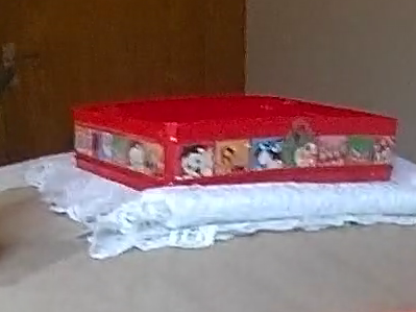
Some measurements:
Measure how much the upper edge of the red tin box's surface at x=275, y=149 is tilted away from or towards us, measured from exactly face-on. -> Towards us by 3 degrees
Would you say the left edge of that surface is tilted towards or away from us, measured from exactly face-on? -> Towards us
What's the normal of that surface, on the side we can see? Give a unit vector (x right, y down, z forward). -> (0.48, 0.03, -0.88)
